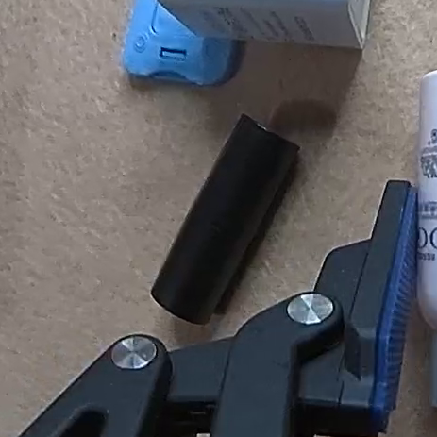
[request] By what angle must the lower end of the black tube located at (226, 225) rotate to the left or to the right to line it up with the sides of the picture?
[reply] Turn it to the right by 28 degrees
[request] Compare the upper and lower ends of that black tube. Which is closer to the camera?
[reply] The upper end
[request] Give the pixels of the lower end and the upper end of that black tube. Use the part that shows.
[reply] (179, 318) and (276, 133)
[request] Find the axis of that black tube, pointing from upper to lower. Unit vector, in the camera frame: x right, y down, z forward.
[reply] x=-0.48, y=0.86, z=0.17
